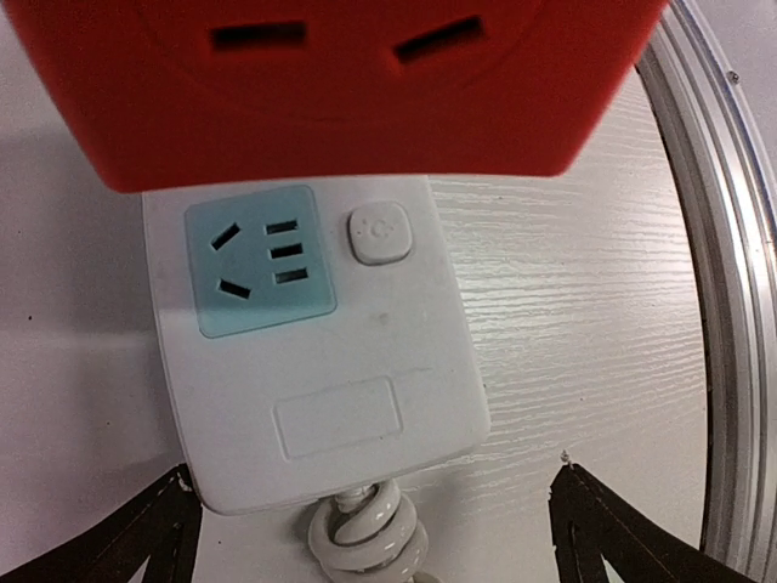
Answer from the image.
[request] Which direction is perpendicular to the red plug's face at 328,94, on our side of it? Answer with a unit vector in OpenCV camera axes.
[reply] [0.07, 0.91, -0.40]
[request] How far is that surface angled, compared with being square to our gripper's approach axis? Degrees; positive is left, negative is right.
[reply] -5
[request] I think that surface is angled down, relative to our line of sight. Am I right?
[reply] Yes.
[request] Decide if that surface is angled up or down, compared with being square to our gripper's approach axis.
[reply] Down.
